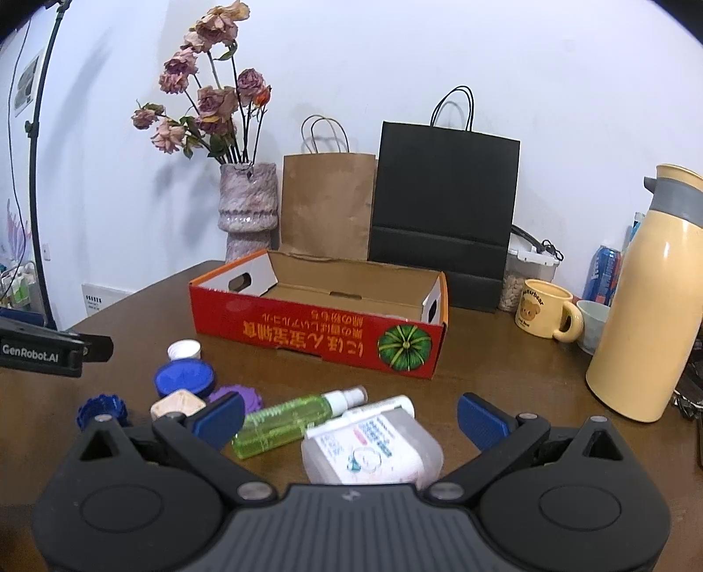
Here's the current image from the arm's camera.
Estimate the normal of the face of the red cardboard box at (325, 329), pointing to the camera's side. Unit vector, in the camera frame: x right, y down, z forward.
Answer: [-0.24, 0.34, -0.91]
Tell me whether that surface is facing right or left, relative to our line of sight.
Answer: left
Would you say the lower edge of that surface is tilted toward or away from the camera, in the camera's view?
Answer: away from the camera
